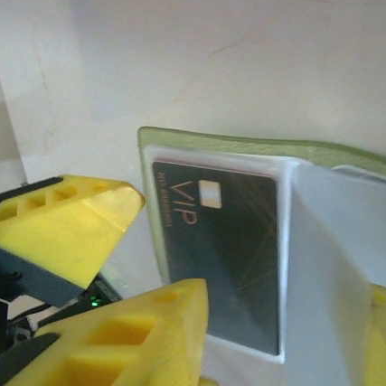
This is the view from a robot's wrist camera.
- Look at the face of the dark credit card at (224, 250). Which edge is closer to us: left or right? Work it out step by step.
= Normal (right, down, forward): x=-0.57, y=0.41, z=-0.72
Result: Right.
